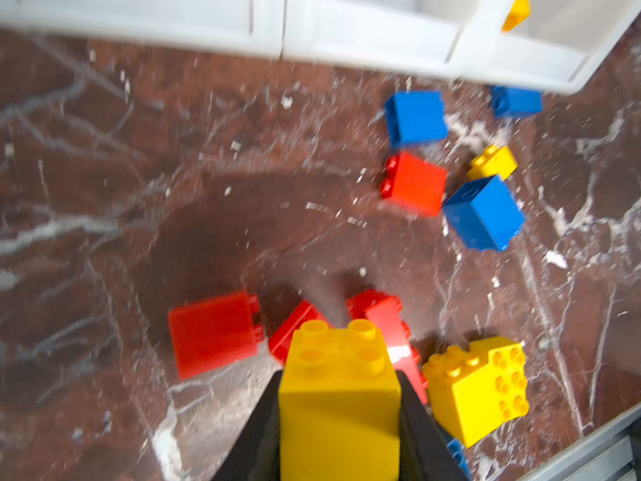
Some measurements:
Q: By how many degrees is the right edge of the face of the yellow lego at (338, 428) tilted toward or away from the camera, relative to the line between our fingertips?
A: 3° away
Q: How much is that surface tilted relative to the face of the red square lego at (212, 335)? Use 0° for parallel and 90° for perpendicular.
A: 18°
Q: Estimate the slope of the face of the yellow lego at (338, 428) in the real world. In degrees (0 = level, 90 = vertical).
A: 18°
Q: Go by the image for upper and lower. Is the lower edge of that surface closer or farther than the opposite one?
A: farther
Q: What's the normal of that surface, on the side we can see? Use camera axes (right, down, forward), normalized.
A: x=0.00, y=0.14, z=-0.99
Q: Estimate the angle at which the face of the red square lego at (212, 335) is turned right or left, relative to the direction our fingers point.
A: 21° right
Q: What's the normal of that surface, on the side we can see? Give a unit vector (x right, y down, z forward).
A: x=0.26, y=-0.01, z=-0.97
